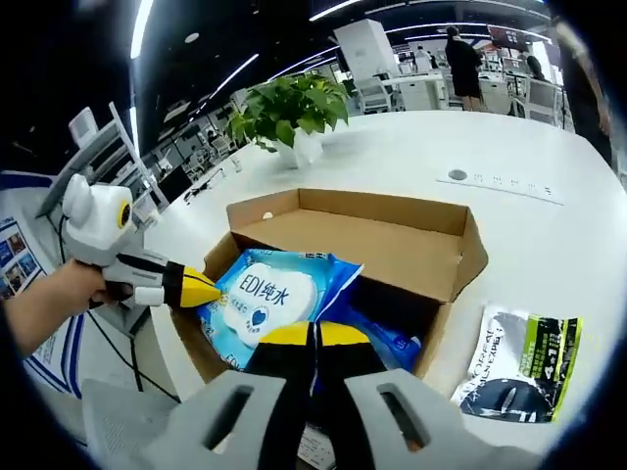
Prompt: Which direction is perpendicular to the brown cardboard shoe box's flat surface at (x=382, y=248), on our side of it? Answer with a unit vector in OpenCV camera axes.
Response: x=-0.06, y=-0.94, z=-0.34

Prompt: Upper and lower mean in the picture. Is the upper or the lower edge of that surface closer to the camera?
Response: the lower edge

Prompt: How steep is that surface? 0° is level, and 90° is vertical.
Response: 27°

